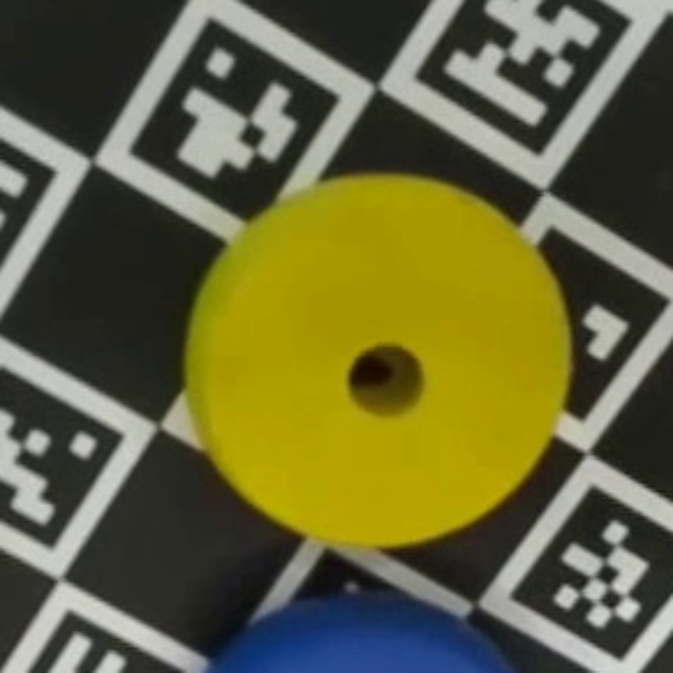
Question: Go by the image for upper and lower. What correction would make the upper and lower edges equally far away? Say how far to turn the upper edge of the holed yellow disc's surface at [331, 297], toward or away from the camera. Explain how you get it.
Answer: Normal (right, down, forward): (0.15, 0.26, -0.96)
Result: turn it away from the camera by 14 degrees

